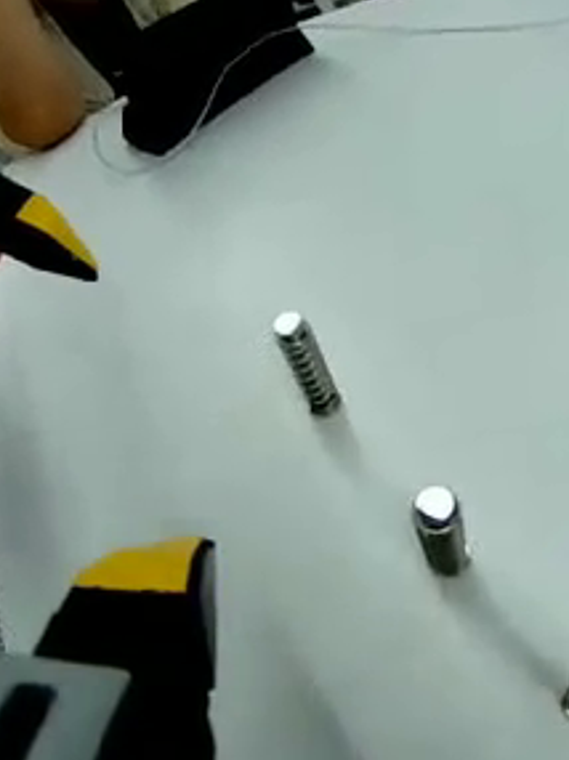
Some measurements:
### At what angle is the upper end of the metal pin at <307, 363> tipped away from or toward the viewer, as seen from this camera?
48° toward

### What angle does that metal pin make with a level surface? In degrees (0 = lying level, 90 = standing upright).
88°

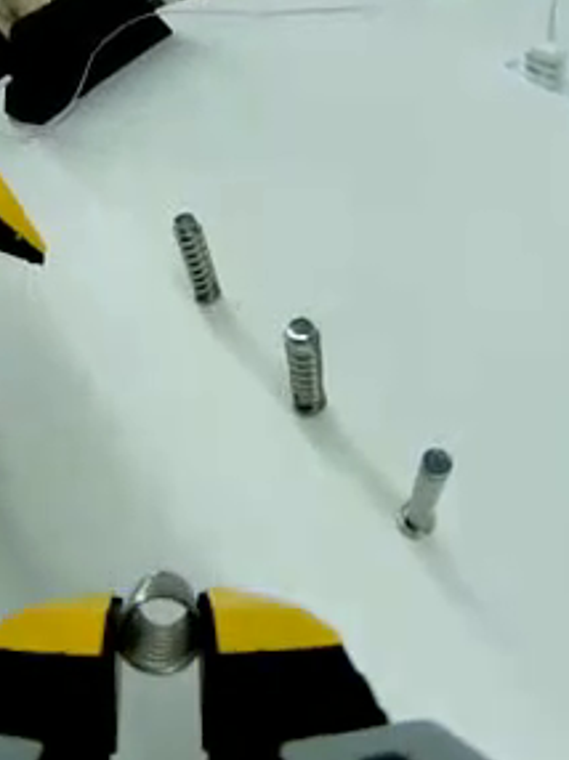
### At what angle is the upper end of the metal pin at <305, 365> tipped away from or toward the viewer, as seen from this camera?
54° toward

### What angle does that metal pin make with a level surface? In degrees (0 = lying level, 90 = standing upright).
89°

